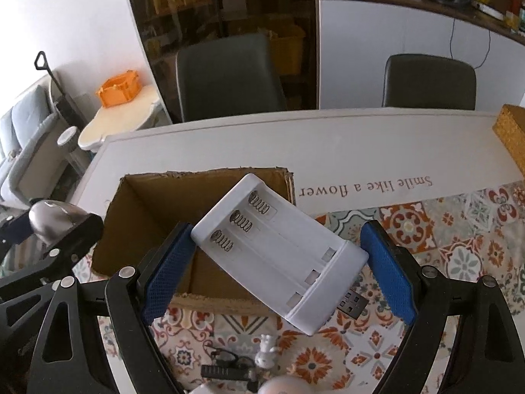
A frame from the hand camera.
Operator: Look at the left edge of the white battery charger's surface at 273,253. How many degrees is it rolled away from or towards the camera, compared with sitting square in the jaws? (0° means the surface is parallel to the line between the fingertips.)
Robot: 0°
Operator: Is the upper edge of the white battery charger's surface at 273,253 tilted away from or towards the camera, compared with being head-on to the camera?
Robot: away
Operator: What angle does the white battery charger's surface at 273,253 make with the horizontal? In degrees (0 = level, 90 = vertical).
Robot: 9°
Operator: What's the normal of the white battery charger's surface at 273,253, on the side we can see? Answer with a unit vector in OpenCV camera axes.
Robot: [-0.05, -0.45, -0.89]
